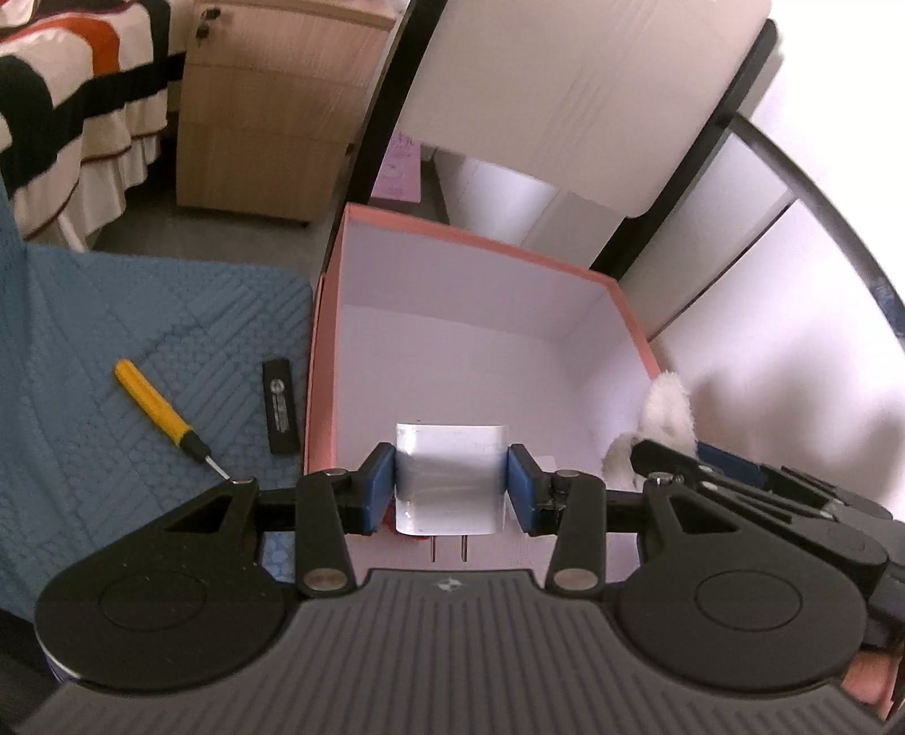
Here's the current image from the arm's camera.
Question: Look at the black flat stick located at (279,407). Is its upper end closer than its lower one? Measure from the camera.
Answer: Nope.

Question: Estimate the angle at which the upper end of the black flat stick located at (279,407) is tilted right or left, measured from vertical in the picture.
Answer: Left by 8°.

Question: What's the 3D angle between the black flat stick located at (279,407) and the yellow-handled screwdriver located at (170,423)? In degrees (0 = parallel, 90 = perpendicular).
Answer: 42°.

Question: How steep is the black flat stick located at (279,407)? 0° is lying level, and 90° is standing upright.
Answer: 2°.

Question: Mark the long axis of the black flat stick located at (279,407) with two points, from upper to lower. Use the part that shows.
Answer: (274,358) and (287,455)

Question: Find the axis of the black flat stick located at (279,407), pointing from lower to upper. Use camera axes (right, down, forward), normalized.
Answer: [-0.29, -0.86, 0.42]

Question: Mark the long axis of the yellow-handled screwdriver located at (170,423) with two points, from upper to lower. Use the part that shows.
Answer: (117,362) and (228,480)

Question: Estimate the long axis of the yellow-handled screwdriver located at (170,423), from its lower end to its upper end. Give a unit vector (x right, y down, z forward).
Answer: [-0.80, -0.60, -0.01]

